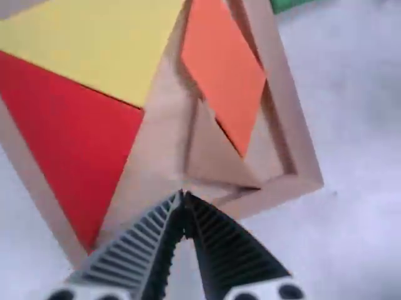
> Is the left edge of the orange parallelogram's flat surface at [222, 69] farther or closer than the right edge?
closer
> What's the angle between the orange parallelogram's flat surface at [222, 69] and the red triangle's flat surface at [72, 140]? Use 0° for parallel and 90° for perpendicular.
4°
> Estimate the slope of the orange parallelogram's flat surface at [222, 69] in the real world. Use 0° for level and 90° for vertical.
2°
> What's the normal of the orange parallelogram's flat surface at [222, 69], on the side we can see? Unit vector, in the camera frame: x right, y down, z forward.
x=0.09, y=0.28, z=-0.96
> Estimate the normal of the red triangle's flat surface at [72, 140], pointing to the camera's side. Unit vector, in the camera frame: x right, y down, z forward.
x=0.03, y=0.32, z=-0.95
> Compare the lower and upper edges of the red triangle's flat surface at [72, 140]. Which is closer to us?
the upper edge
